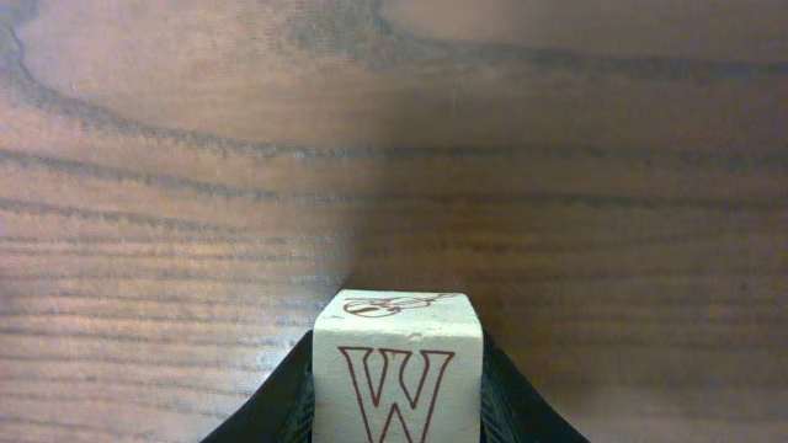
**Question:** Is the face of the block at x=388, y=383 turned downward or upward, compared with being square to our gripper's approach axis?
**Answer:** up

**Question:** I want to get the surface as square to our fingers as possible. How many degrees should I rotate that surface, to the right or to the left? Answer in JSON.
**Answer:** {"turn": "right", "degrees": 2}

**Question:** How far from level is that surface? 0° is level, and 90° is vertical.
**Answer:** 7°

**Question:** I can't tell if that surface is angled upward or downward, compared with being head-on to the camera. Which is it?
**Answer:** down

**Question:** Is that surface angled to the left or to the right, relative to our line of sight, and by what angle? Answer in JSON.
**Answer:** {"direction": "left", "degrees": 3}

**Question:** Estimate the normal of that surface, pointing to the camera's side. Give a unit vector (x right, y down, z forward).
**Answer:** (-0.03, 0.07, -1.00)

